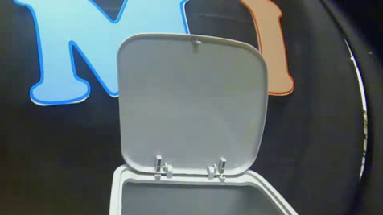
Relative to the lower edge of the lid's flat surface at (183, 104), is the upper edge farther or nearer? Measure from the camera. Nearer.
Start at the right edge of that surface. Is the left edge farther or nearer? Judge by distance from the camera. Nearer.
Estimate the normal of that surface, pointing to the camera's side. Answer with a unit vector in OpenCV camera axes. x=0.29, y=0.24, z=-0.93
